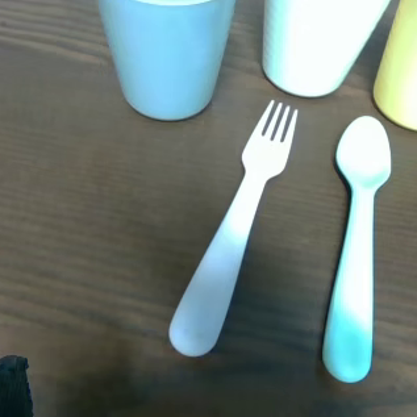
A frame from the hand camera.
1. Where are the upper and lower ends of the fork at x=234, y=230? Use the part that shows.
x=284, y=105 and x=185, y=355
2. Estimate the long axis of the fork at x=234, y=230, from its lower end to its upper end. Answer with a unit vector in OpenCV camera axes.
x=0.34, y=-0.76, z=0.56
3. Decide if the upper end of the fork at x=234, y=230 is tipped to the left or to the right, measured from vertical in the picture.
Right.
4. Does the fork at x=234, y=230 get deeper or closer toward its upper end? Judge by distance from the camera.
Deeper.
